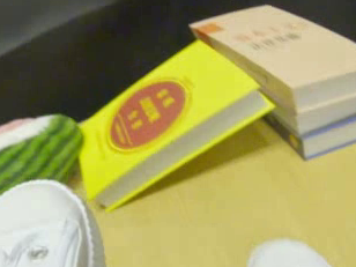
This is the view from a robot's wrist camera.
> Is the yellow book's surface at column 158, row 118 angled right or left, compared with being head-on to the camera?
Left
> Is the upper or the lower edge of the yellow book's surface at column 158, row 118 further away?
Upper
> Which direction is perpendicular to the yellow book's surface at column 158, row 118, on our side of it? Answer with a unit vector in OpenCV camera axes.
(-0.55, -0.56, -0.61)
